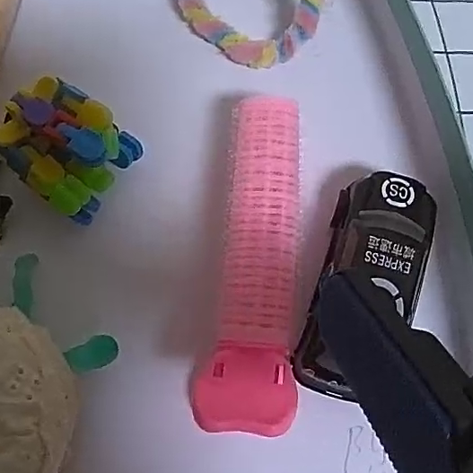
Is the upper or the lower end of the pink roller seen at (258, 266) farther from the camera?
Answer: Upper
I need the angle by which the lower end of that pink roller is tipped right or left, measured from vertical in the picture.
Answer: 4° left
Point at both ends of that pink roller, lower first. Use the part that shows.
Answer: (239, 434) and (265, 96)
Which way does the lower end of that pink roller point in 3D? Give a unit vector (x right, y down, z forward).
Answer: x=-0.07, y=0.92, z=-0.39
